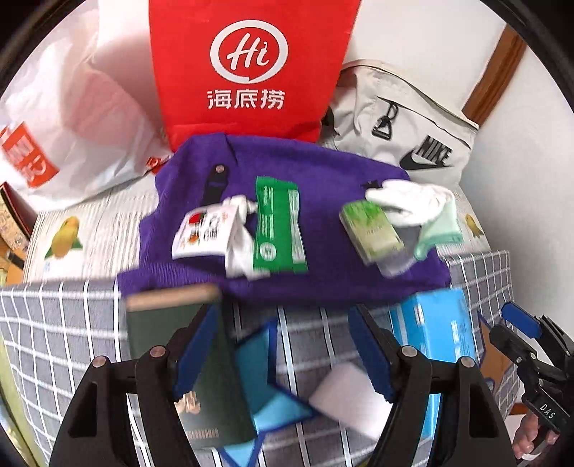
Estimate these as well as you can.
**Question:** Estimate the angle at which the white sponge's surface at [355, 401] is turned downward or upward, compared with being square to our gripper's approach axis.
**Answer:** upward by 43 degrees

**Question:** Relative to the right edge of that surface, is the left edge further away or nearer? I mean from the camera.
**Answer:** nearer

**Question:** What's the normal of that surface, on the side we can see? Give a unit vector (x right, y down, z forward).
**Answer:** (0.24, -0.51, -0.83)

